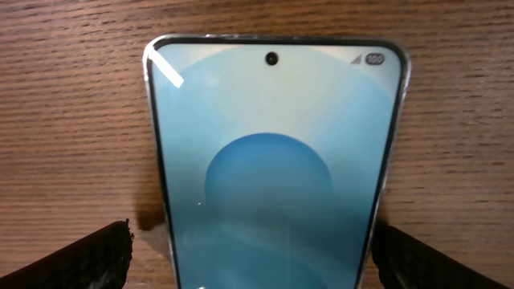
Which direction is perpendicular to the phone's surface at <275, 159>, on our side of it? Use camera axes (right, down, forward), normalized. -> (-0.04, 0.34, -0.94)
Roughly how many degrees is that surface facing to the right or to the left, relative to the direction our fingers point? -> 2 degrees to the left
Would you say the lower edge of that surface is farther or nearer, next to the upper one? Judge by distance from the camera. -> Farther
